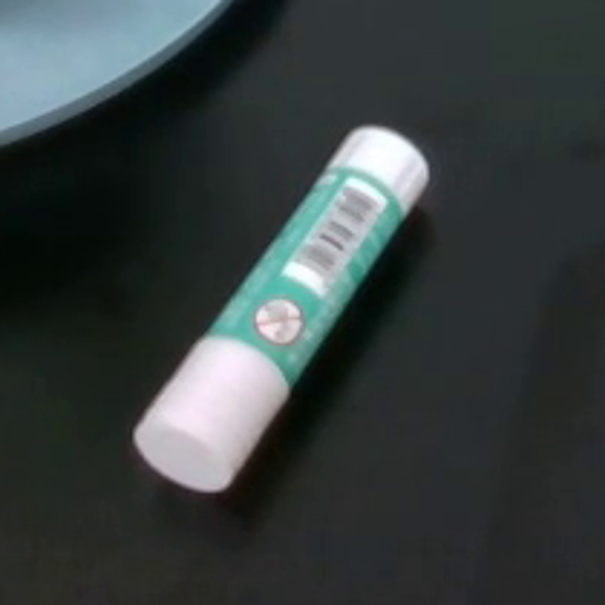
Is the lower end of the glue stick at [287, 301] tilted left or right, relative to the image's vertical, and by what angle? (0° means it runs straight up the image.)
Left by 32 degrees.
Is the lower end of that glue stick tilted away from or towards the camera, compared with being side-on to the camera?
Towards.
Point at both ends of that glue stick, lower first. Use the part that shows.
[172, 482] and [394, 133]
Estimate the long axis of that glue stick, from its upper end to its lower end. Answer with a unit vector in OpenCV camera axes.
x=-0.43, y=0.72, z=-0.55
